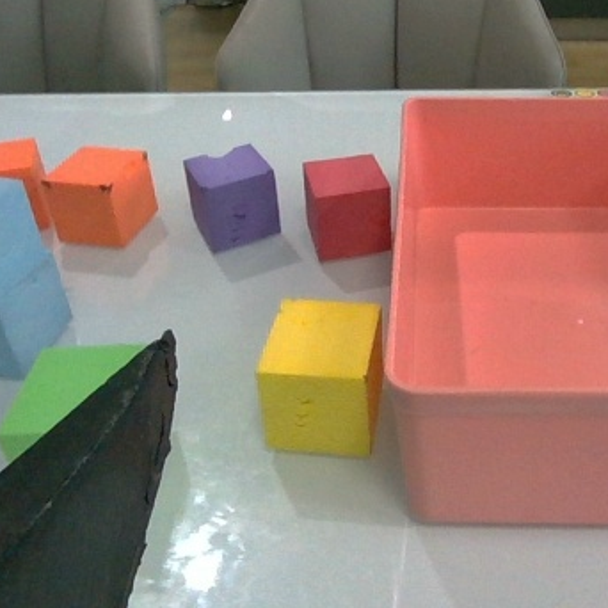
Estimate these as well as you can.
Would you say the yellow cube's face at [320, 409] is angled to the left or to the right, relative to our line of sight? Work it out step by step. Normal (right, down, forward): [-0.22, 0.63, -0.75]
Result: left
